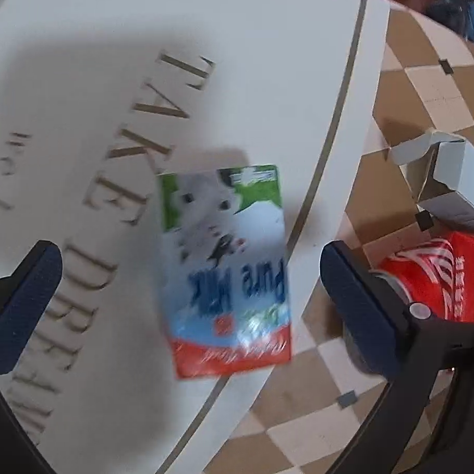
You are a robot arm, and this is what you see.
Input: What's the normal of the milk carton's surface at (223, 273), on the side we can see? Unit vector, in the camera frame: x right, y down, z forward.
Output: x=0.17, y=0.09, z=-0.98
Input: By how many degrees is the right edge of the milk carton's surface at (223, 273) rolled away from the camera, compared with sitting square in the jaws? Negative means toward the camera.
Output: 1
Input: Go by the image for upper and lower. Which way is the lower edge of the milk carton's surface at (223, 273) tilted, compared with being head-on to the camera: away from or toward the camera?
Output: Away from the camera.
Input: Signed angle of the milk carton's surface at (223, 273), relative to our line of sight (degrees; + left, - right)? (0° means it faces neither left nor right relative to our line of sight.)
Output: -8
